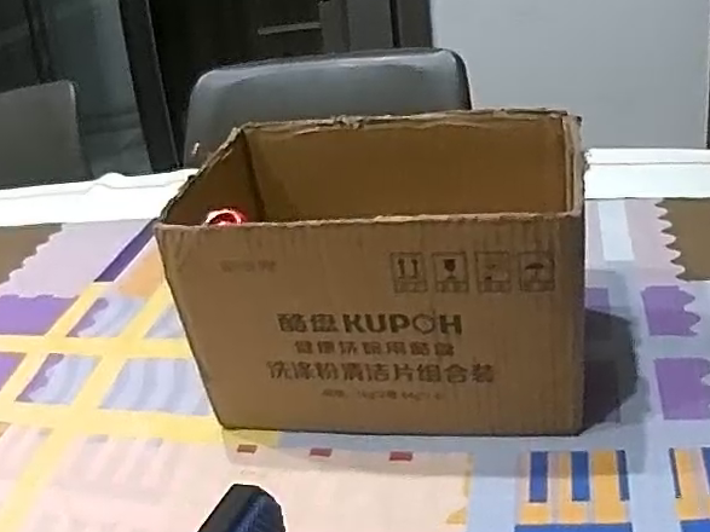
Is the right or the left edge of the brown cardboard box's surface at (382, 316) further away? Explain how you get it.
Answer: Normal (right, down, forward): (-0.23, 0.54, -0.81)
Result: Left.
